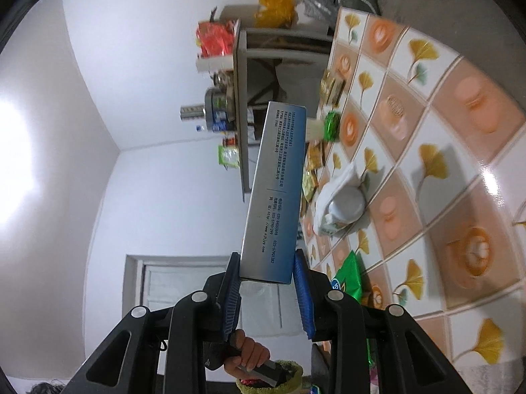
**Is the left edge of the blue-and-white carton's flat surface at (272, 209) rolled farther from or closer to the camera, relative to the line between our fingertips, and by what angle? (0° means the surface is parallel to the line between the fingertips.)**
2° closer to the camera

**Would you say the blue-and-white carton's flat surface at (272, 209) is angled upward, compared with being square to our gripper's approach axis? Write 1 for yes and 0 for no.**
1

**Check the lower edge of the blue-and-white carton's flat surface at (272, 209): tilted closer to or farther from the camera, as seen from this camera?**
closer to the camera

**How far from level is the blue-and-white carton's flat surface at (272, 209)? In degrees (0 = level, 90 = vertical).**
90°

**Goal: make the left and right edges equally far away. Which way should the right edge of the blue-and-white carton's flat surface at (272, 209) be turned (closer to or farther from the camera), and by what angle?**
turn it 4° closer to the camera

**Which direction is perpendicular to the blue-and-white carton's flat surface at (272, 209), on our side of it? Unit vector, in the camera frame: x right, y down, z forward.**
x=0.03, y=-0.36, z=-0.93

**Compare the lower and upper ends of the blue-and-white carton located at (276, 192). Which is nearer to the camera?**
the lower end

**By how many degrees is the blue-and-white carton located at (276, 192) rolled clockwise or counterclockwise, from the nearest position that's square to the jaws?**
10° clockwise

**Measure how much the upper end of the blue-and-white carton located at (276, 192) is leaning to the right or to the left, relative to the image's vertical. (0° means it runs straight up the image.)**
8° to the right

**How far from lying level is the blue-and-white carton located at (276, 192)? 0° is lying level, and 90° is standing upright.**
11°

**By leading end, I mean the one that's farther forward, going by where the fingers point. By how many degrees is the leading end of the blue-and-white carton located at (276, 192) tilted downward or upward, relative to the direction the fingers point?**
56° upward

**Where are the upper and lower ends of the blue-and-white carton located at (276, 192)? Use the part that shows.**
(288, 103) and (263, 282)

